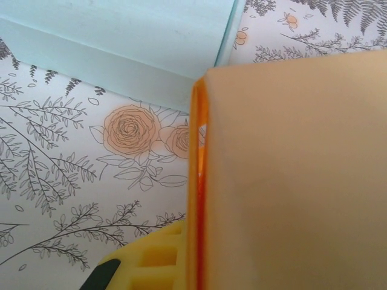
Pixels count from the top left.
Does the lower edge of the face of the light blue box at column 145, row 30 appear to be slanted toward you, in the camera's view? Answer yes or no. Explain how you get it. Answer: Normal (right, down, forward): x=0.13, y=-0.34, z=-0.93
Result: Yes.
